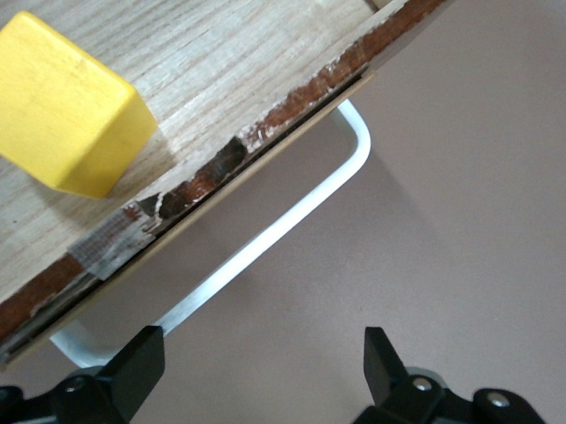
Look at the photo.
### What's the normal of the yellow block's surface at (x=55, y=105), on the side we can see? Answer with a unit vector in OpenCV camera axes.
[0.15, -0.06, -0.99]

